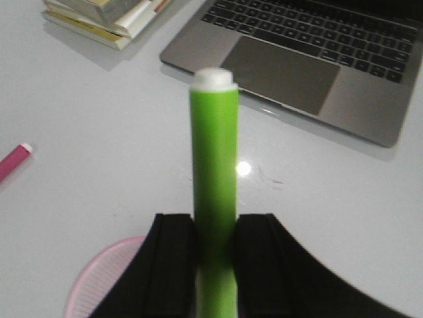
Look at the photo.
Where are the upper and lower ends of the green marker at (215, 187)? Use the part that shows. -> (213, 68) and (218, 317)
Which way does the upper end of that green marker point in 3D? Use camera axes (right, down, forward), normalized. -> (-0.02, -0.92, -0.40)
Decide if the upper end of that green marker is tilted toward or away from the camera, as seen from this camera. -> toward
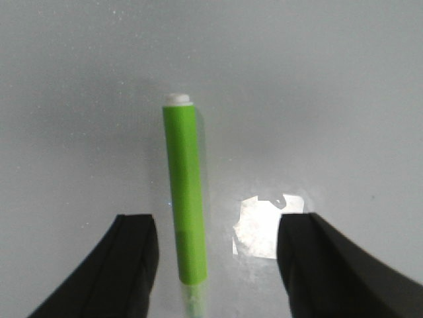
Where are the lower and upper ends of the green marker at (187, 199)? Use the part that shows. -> (197, 317) and (177, 93)
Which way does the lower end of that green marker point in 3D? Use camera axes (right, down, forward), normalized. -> (0.07, 0.97, 0.21)
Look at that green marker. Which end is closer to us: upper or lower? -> upper
